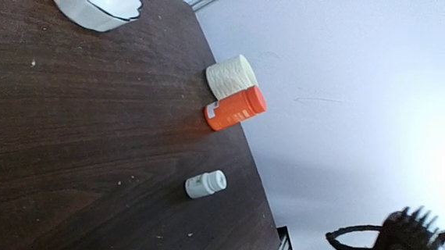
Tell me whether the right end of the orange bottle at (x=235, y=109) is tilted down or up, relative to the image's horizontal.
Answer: up
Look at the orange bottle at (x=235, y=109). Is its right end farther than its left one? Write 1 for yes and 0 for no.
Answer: 0
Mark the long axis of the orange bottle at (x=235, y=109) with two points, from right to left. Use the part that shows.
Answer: (x=263, y=96) and (x=207, y=122)
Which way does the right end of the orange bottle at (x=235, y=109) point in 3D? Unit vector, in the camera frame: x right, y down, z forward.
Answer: x=0.84, y=-0.39, z=-0.38
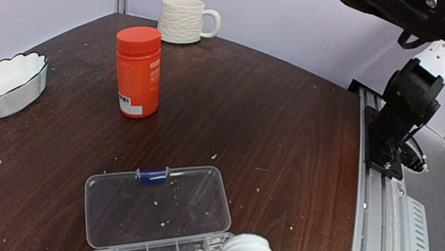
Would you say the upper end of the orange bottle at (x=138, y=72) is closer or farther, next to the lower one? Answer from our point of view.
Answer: closer
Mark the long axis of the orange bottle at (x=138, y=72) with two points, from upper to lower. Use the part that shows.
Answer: (x=139, y=26) and (x=140, y=118)
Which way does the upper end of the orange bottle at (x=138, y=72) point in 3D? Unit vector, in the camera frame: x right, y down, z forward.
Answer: x=0.15, y=-0.78, z=-0.60
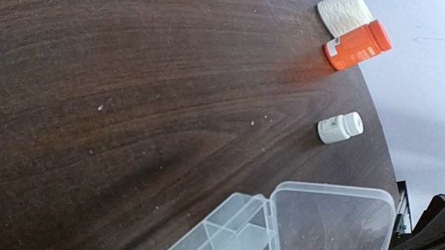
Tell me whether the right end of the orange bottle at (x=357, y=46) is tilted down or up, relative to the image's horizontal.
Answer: up
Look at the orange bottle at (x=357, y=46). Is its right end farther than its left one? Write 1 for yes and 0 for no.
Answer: 0
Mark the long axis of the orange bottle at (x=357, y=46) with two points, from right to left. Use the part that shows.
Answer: (x=385, y=32) and (x=329, y=60)
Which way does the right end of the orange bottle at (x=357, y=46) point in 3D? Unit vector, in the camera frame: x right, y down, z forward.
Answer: x=0.61, y=-0.37, z=-0.70
